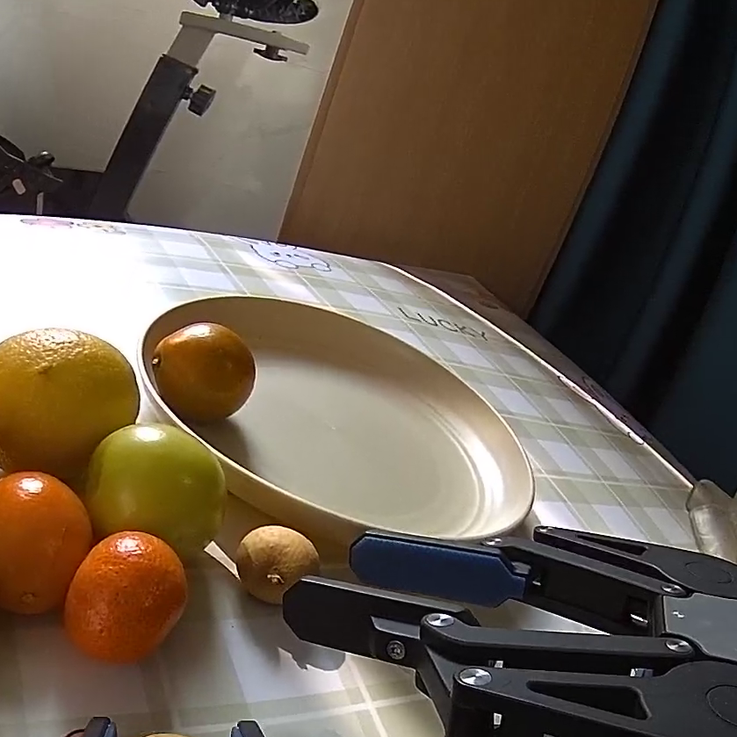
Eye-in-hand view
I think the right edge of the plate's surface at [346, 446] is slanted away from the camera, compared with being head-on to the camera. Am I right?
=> yes
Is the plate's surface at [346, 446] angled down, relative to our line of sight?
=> no
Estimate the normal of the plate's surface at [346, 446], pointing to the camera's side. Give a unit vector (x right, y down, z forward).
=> x=0.37, y=-0.85, z=-0.39
